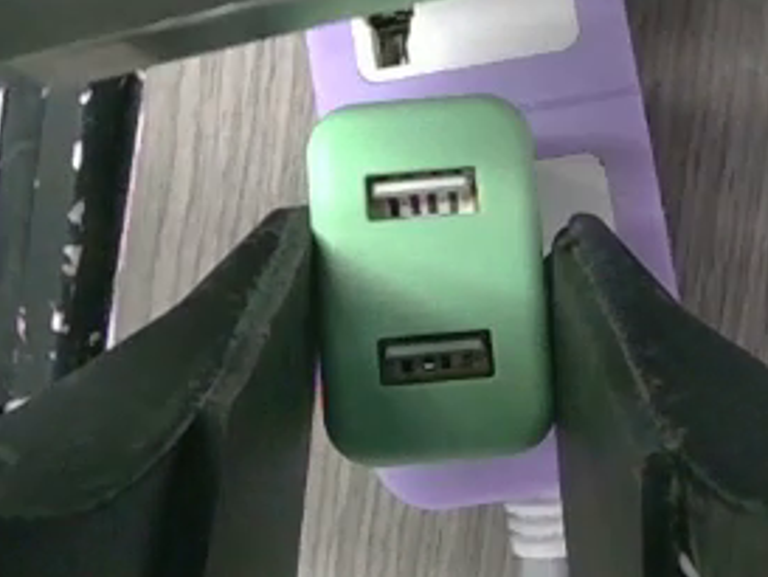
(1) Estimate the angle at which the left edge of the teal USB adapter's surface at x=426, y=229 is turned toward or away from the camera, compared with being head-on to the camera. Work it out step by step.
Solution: Normal (right, down, forward): x=-0.08, y=0.03, z=-1.00
Result: away by 3 degrees
